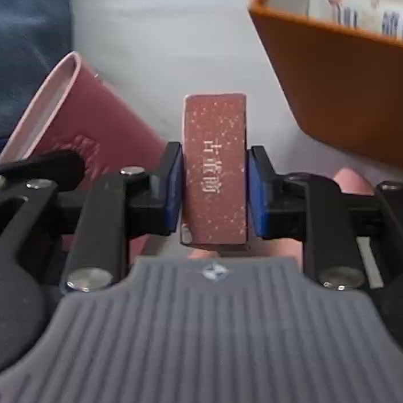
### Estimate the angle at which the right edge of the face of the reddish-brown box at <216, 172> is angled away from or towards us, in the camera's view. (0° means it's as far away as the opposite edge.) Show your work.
Normal (right, down, forward): [-0.10, -0.21, -0.97]
Result: 4 degrees towards

